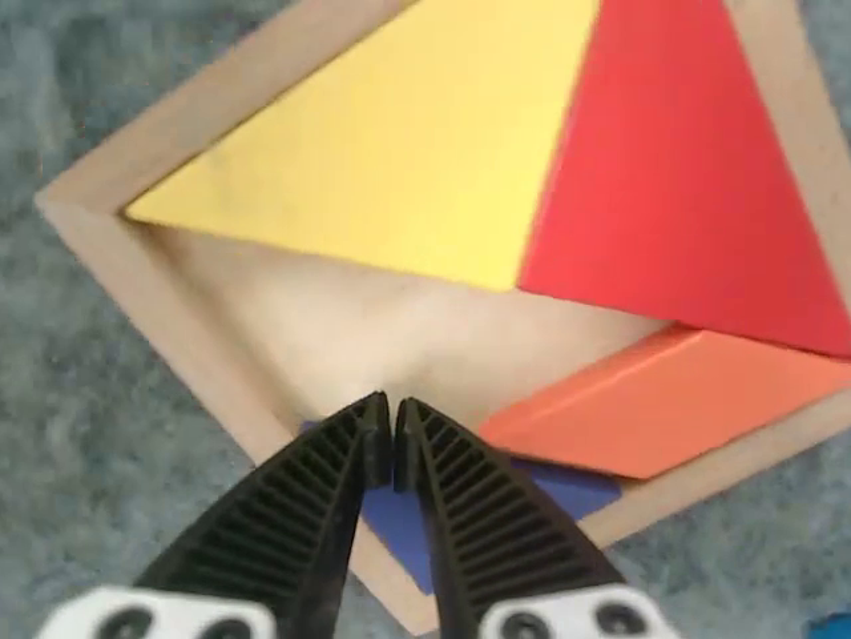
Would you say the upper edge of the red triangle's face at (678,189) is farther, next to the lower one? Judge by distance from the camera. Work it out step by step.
Normal (right, down, forward): [0.01, 0.34, -0.94]
Result: no
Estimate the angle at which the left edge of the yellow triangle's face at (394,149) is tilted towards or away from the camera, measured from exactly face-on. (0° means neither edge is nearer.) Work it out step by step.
Normal (right, down, forward): [-0.02, 0.33, -0.94]
Result: away from the camera by 4°
